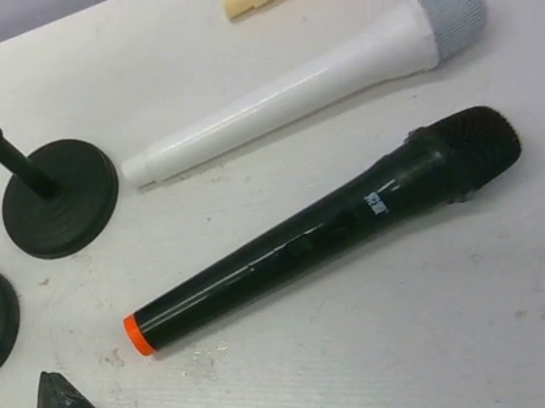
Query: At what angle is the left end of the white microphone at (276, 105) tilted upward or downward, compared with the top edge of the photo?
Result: 26 degrees down
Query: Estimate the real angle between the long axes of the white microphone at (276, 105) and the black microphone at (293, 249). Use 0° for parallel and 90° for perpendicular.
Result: 12 degrees
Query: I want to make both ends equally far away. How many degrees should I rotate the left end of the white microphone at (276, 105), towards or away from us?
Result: turn it 3 degrees towards us
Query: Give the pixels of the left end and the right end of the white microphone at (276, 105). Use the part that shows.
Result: (124, 180) and (484, 3)
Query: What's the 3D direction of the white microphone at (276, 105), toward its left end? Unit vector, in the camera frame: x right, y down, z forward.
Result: [-0.92, 0.37, 0.11]
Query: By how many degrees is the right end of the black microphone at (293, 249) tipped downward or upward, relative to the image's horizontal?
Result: 29 degrees up
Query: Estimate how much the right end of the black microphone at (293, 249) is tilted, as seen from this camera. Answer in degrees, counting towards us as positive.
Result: 1
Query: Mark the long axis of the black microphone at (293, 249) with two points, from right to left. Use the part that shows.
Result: (512, 127) and (130, 339)
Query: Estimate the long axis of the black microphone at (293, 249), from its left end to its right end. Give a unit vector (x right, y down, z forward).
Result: [0.85, -0.53, -0.01]
